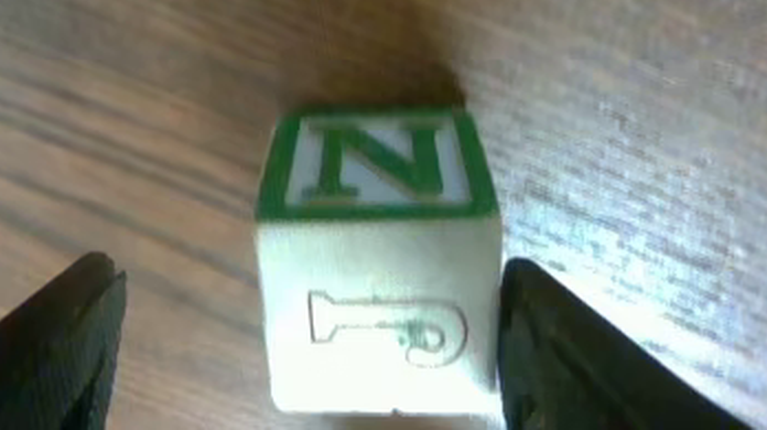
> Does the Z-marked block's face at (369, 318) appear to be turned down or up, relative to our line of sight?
Down.
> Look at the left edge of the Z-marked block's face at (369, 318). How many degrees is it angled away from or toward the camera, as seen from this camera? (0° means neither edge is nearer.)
Away by 3°.
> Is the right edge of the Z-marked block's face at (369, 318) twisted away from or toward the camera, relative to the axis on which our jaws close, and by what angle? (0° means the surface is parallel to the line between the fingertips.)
Toward by 6°.
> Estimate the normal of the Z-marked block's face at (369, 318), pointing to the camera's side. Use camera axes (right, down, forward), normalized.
x=-0.02, y=0.50, z=-0.87
